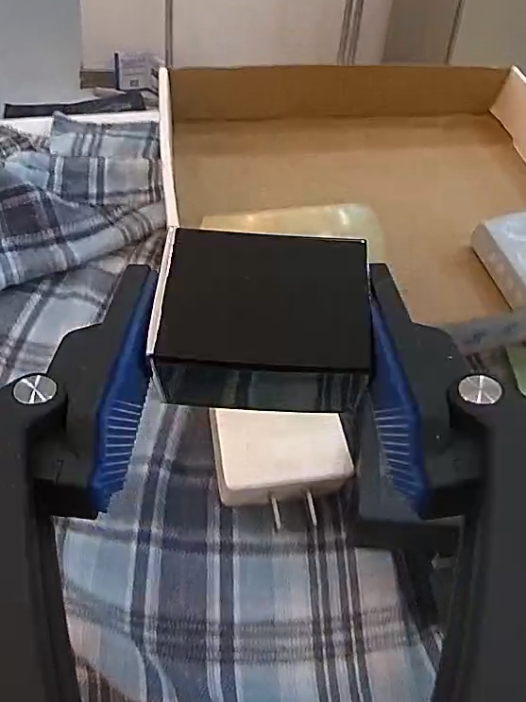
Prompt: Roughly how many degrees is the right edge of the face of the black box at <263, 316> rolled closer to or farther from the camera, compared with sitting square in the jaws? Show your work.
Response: Normal (right, down, forward): (0.00, -0.51, -0.86)
Line between the fingertips: (1.00, 0.00, 0.03)
Result: closer to the camera by 2°

